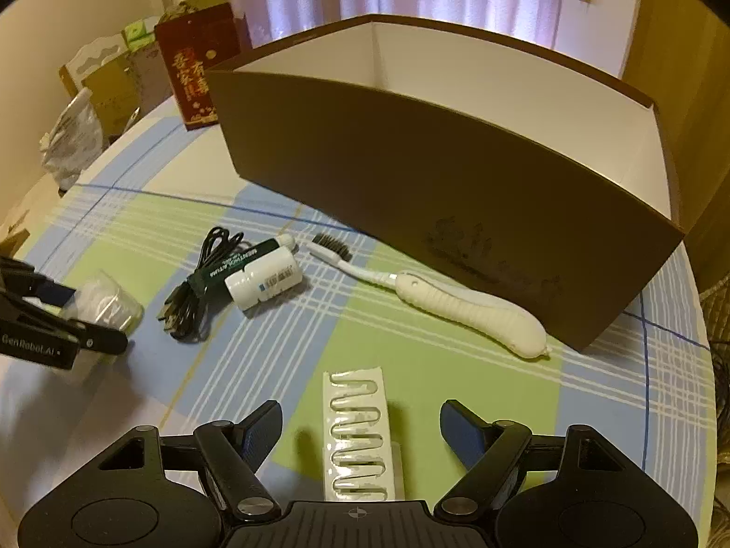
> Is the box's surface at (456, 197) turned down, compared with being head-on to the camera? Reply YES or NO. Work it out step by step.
Normal (right, down, forward): [-0.60, 0.65, -0.47]
Result: YES
